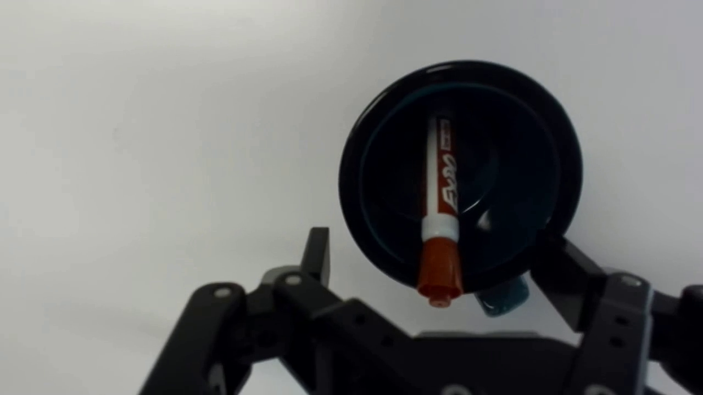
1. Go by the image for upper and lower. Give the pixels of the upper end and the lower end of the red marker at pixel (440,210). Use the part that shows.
(442,115) and (439,307)
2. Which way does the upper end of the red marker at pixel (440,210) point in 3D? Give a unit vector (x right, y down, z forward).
x=0.13, y=-0.84, z=0.53
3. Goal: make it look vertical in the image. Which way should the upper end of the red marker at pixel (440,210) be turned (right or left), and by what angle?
Turn it 1 degree left
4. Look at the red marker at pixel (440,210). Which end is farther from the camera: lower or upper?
Upper
